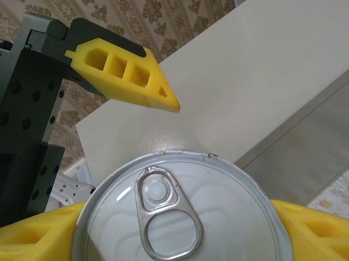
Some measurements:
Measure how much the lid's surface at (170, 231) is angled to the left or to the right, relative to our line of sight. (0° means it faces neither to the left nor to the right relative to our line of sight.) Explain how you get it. Normal (right, down, forward): [-0.08, -0.15, -0.99]
Result: 5 degrees left
